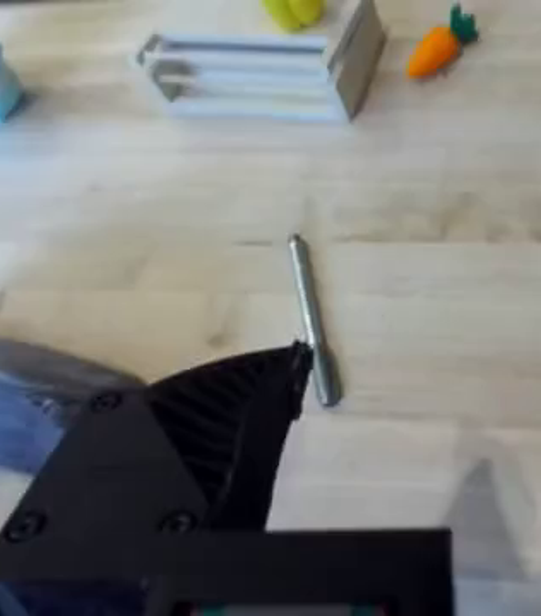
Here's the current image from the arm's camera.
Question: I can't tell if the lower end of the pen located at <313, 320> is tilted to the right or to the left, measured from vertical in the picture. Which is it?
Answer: To the right.

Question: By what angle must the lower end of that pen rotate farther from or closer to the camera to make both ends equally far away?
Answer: Turn it 31° farther from the camera.

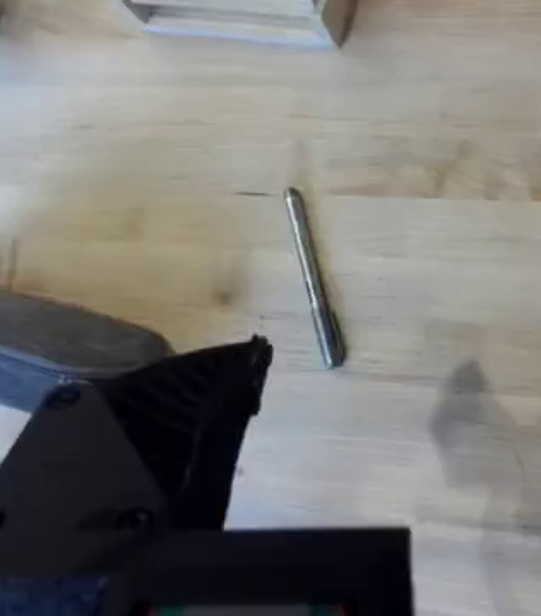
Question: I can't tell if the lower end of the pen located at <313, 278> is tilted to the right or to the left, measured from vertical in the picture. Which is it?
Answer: To the right.

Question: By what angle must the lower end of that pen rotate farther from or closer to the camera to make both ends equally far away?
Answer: Turn it 19° farther from the camera.

